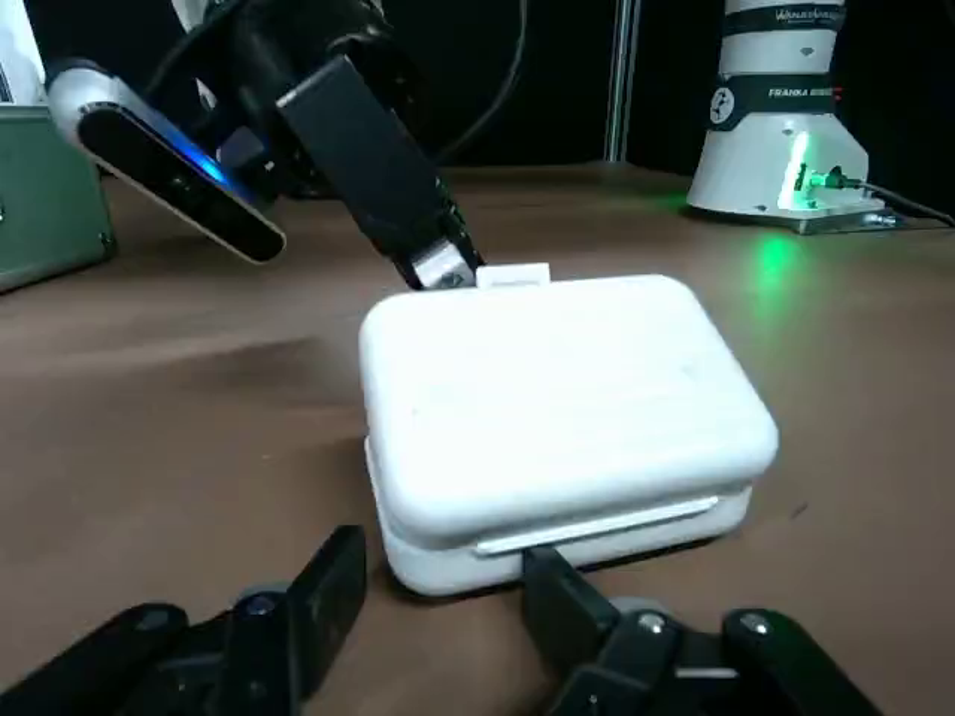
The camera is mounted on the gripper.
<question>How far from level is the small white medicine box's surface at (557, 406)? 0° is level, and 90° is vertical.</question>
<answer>30°</answer>
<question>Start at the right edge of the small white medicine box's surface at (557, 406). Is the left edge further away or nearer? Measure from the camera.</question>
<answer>nearer</answer>
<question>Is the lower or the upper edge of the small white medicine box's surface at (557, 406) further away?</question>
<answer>upper</answer>
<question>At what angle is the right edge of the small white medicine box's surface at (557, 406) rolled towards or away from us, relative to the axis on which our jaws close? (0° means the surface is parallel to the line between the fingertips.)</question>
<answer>away by 7°</answer>
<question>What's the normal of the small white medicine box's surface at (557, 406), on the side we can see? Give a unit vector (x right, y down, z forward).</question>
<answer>(0.11, -0.60, -0.79)</answer>
